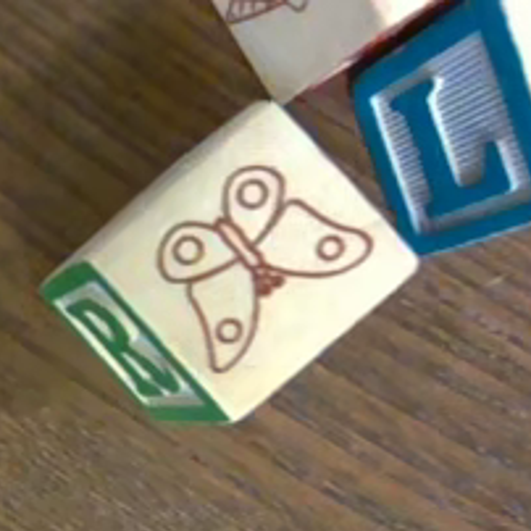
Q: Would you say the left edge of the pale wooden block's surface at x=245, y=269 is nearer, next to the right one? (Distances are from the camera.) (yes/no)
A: yes
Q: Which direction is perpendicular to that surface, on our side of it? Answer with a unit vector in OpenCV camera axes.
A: (0.40, -0.13, -0.90)
